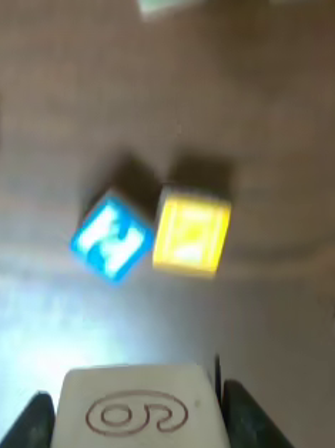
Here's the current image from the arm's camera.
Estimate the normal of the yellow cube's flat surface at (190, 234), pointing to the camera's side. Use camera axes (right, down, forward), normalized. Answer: (0.04, 0.27, -0.96)
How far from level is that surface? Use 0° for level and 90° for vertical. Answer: 2 deg
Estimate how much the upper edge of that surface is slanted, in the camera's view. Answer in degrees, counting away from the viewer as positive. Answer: -17
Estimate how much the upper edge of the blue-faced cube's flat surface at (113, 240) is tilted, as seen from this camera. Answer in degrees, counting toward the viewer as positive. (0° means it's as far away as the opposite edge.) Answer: 14
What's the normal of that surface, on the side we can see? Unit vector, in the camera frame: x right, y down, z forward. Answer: (0.09, 0.22, -0.97)
